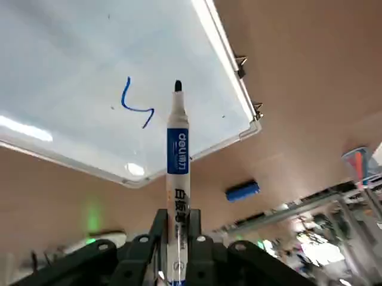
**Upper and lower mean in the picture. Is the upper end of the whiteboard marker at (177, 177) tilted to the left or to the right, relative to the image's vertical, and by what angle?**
0°.

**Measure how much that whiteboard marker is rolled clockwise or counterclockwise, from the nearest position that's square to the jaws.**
0°.

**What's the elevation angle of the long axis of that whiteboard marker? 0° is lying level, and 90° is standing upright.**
60°.

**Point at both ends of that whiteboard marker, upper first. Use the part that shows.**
(177, 80) and (178, 285)

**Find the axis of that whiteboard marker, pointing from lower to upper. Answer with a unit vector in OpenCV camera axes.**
[-0.01, -1.00, 0.06]

